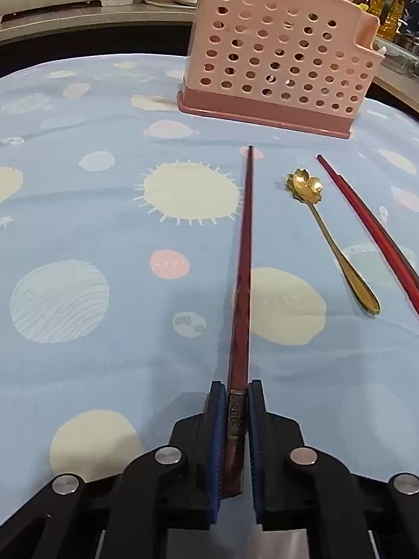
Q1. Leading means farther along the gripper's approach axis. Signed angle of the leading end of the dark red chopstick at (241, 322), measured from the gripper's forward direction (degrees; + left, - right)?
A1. -4

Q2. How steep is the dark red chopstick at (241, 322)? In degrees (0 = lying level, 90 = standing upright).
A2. 2 deg

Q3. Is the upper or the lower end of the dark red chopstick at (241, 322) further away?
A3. the upper end

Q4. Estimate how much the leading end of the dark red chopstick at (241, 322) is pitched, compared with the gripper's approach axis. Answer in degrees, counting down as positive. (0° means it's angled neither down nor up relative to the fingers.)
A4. -36

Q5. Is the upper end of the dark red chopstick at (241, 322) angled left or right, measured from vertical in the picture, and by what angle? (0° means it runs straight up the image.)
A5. right by 3 deg

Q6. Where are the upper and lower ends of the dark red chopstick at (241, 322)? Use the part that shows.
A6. (251, 145) and (230, 497)

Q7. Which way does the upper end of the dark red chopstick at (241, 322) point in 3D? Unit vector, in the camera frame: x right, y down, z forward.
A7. (0.11, -0.74, 0.67)

